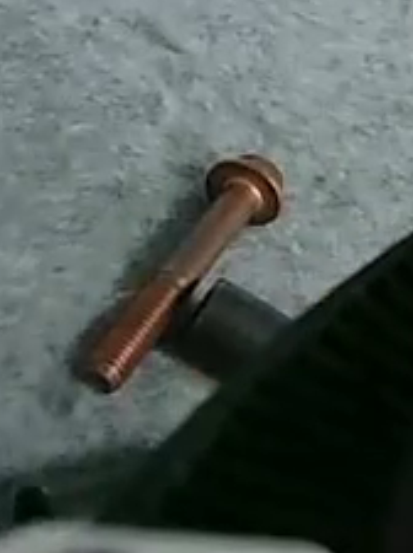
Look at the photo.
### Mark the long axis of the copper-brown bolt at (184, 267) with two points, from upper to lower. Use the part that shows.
(268, 160) and (93, 384)

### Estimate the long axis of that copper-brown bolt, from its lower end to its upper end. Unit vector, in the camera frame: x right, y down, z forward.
x=0.43, y=-0.62, z=0.65

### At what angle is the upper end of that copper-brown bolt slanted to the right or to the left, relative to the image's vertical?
to the right by 38°

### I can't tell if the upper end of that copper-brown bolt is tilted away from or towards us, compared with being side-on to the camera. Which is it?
away from us

